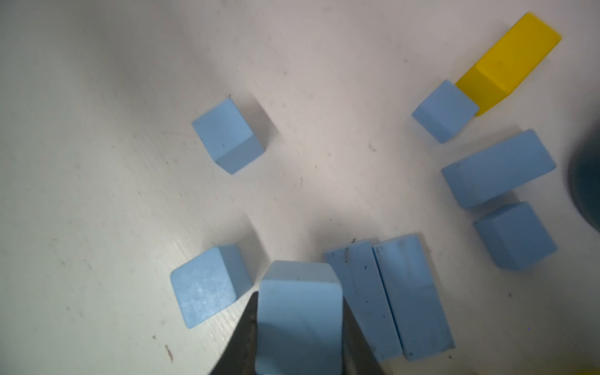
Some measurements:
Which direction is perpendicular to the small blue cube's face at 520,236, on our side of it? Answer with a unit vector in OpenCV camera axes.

[-0.08, -0.21, -0.97]

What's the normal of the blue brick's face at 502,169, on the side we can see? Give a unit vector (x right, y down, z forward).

[-0.02, -0.18, -0.98]

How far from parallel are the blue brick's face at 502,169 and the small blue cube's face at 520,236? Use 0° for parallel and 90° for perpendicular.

4°

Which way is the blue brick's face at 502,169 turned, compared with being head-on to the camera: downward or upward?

upward

